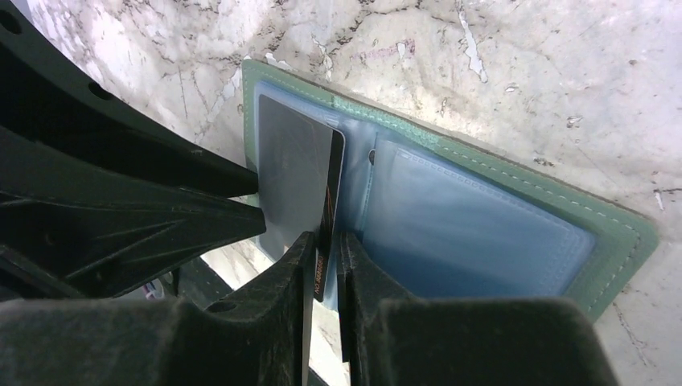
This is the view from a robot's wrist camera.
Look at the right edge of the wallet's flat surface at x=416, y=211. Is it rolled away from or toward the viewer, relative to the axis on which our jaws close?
Toward

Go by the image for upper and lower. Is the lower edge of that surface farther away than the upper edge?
Yes

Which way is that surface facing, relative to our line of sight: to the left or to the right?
Left

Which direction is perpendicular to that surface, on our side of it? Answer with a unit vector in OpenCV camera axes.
(-0.66, 0.23, -0.71)

